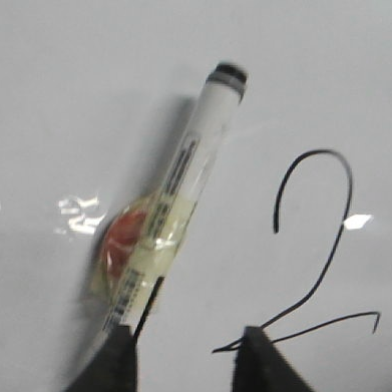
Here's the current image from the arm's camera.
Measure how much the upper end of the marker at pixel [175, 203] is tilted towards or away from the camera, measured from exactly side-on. 5 degrees away.
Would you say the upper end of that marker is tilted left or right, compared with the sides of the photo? Right.
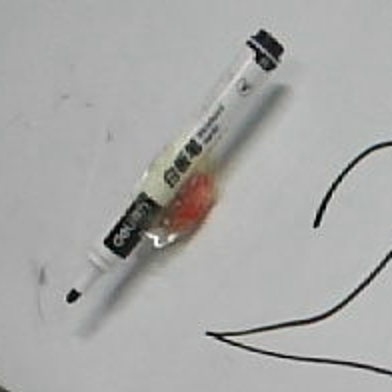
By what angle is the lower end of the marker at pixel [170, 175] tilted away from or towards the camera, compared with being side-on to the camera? 3 degrees away.
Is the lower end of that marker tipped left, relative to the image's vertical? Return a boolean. True
